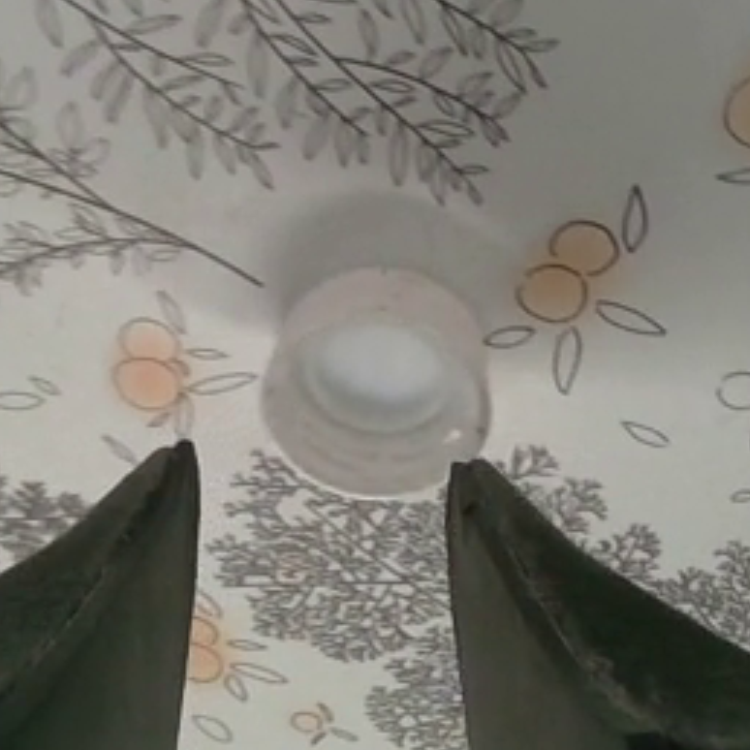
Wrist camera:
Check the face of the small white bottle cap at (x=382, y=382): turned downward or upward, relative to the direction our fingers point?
up
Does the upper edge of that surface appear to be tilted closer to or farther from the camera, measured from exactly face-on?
closer
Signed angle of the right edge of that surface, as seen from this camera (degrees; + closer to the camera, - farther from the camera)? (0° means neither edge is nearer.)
1
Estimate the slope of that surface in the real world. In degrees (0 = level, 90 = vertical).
3°
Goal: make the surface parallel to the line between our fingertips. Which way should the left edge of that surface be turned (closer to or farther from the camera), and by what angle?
turn it closer to the camera by 3°
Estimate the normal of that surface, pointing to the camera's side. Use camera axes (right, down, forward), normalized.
x=-0.02, y=0.53, z=-0.85
